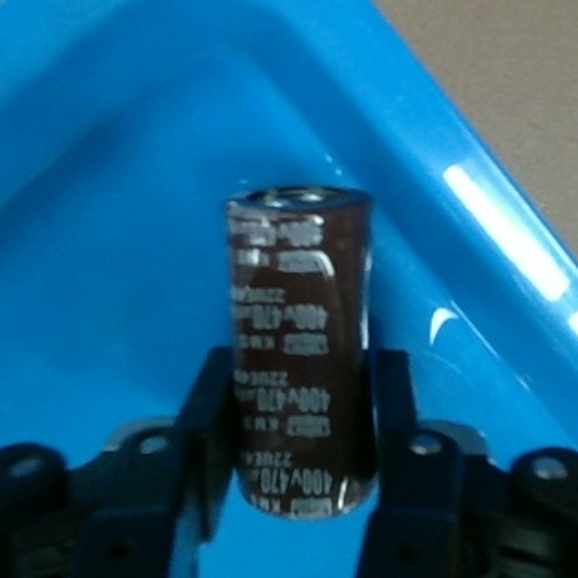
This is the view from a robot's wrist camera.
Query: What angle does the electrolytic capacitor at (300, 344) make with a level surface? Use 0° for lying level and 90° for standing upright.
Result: 1 degree
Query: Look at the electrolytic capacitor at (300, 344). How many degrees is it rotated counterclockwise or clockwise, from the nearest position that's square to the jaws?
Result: counterclockwise by 1 degree
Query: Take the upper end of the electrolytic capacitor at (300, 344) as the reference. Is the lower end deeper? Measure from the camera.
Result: yes
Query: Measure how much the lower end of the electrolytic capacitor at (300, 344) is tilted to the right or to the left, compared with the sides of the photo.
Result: to the right by 2 degrees
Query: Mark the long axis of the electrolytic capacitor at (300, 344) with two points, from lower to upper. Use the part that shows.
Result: (307, 519) and (294, 187)
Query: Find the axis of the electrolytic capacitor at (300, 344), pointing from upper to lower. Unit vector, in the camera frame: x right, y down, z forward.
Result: (0.05, 0.96, 0.26)
